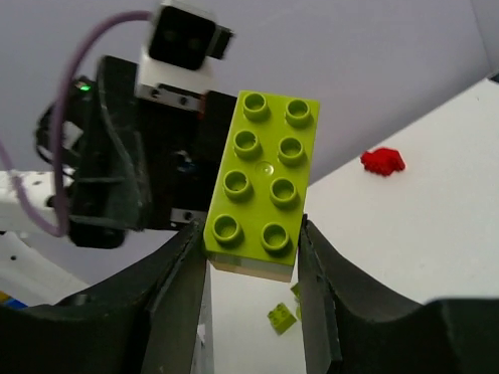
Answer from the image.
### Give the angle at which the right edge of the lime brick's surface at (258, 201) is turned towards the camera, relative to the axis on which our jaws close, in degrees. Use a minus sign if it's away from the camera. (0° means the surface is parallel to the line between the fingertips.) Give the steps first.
Normal (right, down, forward): x=0.03, y=-0.40, z=-0.92
Line between the fingertips: x=1.00, y=0.01, z=-0.05
Result: -4

